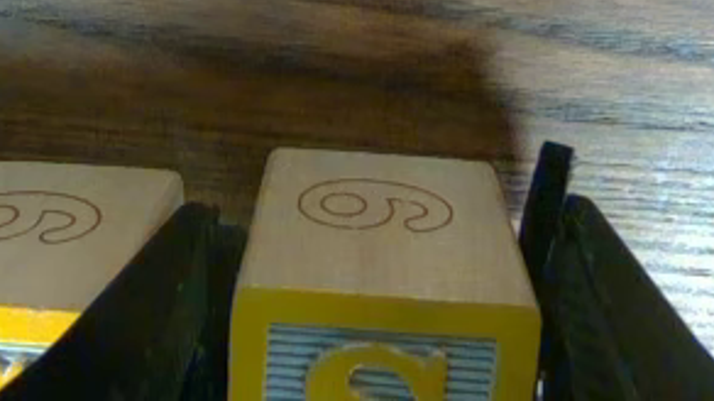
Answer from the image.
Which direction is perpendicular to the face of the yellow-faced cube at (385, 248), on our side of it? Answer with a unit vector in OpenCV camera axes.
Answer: (0.05, -0.87, -0.48)
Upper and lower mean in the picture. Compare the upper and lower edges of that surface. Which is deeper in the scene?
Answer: The upper edge
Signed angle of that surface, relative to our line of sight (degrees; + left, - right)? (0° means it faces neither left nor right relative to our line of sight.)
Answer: -7
